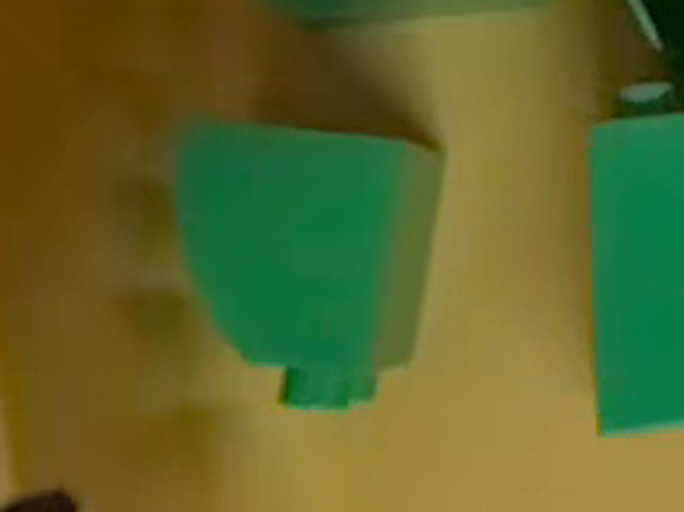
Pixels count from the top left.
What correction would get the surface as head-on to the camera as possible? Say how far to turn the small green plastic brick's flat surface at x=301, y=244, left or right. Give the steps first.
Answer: Normal (right, down, forward): x=-0.23, y=0.02, z=-0.97
Result: turn it 15 degrees right
